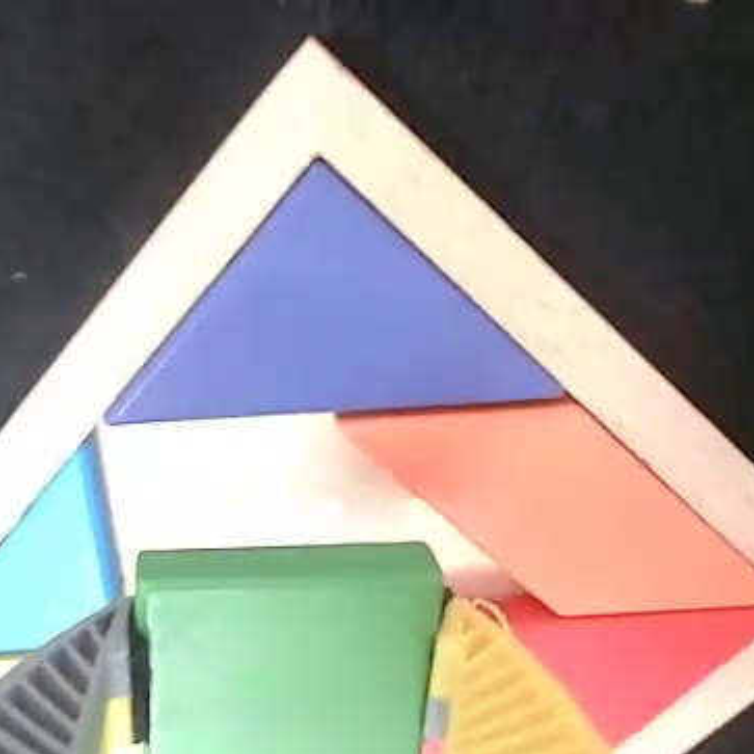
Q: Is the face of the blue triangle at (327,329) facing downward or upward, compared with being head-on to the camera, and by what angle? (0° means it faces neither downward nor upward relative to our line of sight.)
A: down by 14°
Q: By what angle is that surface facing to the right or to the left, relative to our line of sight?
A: right by 4°
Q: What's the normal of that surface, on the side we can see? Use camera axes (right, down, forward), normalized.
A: [0.11, 0.29, -0.95]
